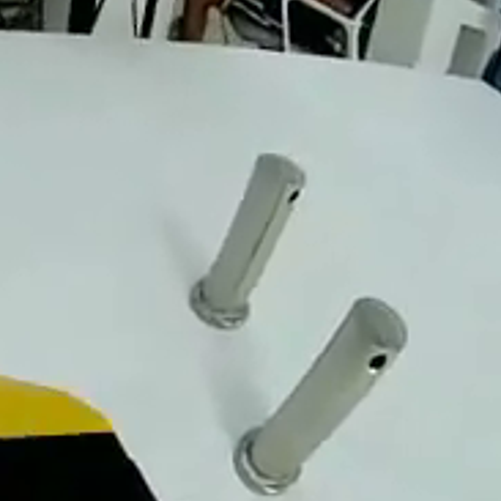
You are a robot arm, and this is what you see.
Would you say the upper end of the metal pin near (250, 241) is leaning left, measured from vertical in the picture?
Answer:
No
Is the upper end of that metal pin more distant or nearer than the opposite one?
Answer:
Nearer
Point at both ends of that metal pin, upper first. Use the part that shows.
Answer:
(287, 159) and (207, 321)
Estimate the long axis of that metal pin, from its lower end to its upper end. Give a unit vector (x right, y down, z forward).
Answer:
x=0.40, y=-0.76, z=-0.50
